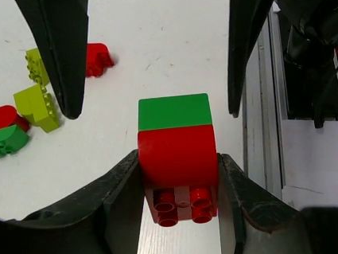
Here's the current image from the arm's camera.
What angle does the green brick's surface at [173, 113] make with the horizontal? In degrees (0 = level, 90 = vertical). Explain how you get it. Normal (right, down, forward): x=-0.08, y=-0.63, z=-0.78
Up: x=-0.16, y=-0.51, z=-0.85
Result: 9 deg
